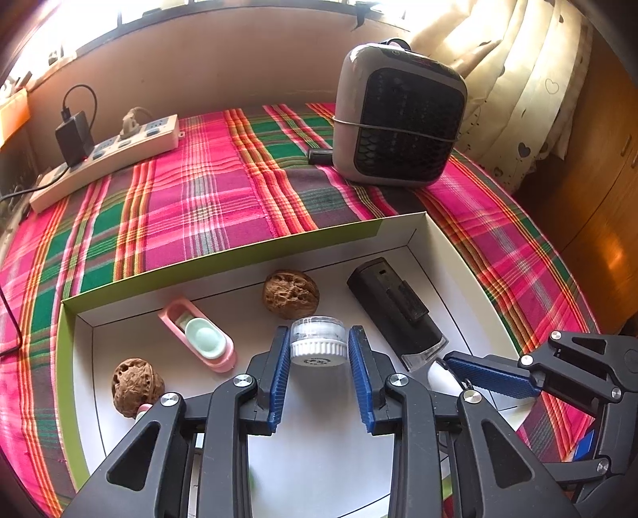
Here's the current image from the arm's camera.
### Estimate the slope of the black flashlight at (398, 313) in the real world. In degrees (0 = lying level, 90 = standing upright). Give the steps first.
Ends: upper (361, 264); lower (433, 363)
Axis, lower to upper (right, down, forward): (-0.50, -0.73, 0.47)
Up: (0.12, -0.61, -0.78)
Result: 1°

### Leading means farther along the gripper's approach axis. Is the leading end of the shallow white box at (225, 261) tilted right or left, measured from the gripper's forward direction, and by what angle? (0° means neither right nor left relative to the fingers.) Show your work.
Ends: right (395, 223); left (64, 308)
Axis, left to right (right, down, forward): (0.92, -0.23, 0.31)
Fingers: (-0.01, -0.22, 0.98)
Result: 70° right

